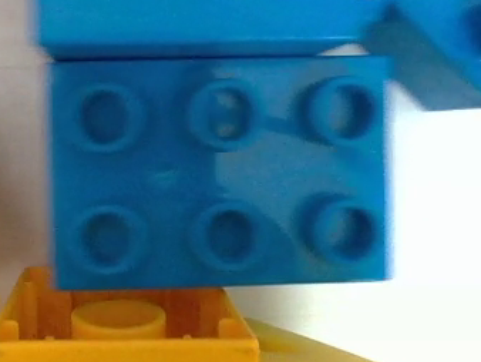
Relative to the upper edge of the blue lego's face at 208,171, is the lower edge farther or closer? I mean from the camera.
Farther.

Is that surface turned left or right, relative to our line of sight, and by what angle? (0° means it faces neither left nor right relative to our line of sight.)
11° right.

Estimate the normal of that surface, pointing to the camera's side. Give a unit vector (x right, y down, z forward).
(0.24, 0.17, -0.95)

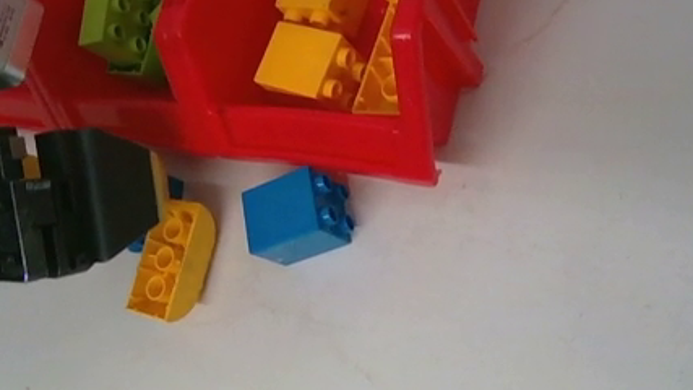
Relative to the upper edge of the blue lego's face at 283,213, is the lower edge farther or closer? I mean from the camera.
Closer.

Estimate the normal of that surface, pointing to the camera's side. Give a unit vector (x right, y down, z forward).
(-0.47, -0.23, -0.85)

